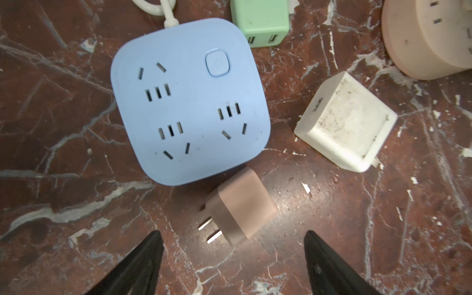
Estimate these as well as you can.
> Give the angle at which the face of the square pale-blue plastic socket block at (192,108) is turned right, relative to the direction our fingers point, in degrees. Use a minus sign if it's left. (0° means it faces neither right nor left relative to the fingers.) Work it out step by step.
Normal (right, down, forward): (0.11, 0.06, -0.99)
Fingers: (-0.02, -0.45, 0.89)
Result: 6
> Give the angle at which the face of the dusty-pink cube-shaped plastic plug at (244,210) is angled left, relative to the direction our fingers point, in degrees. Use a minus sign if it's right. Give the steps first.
Normal (right, down, forward): (0.12, 0.05, -0.99)
Fingers: (-0.02, -0.45, 0.89)
Result: -6
